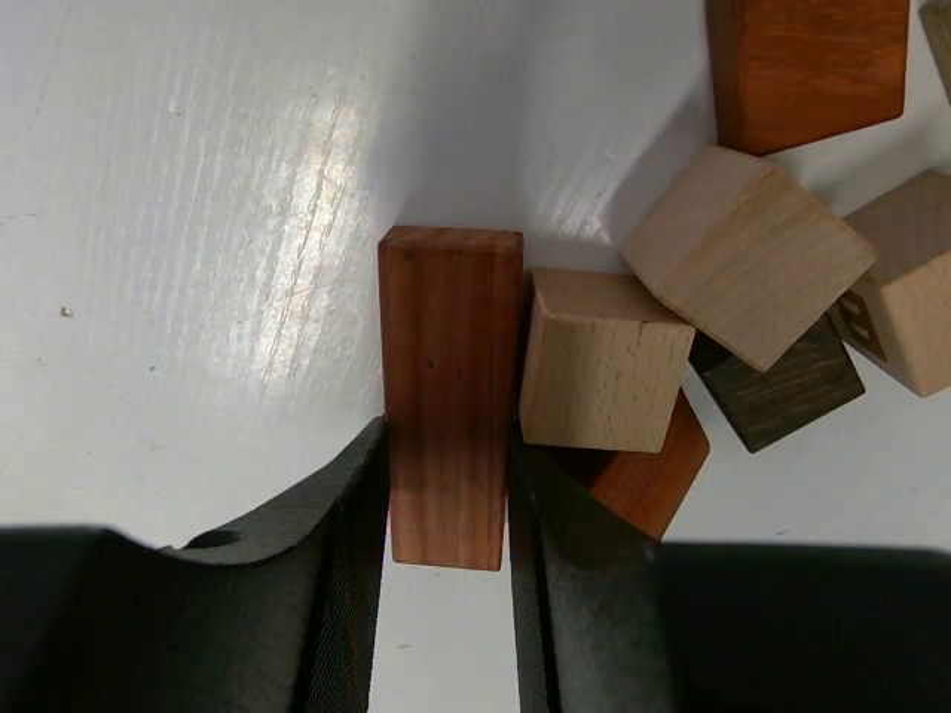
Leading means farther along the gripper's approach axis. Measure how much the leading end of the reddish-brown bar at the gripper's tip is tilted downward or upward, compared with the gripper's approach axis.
up by 67°
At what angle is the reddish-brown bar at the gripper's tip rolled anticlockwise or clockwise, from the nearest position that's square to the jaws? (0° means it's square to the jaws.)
clockwise by 4°
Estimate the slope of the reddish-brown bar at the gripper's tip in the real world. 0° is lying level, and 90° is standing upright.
0°
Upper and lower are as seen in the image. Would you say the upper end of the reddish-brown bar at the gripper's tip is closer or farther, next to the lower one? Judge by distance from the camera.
closer
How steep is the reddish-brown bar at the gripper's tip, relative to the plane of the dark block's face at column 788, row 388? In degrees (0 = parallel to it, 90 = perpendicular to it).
0°
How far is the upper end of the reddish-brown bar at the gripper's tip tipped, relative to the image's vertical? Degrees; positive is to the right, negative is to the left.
3
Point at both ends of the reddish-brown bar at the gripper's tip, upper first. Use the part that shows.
column 460, row 228 and column 440, row 568
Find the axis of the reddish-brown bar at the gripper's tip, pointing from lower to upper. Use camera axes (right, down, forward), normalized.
x=0.07, y=-0.89, z=-0.46
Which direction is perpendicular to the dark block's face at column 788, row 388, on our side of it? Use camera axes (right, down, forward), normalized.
x=0.00, y=0.47, z=-0.88
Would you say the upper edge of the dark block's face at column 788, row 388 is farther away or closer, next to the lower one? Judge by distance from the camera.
closer
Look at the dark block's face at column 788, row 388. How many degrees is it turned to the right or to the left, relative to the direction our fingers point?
0°
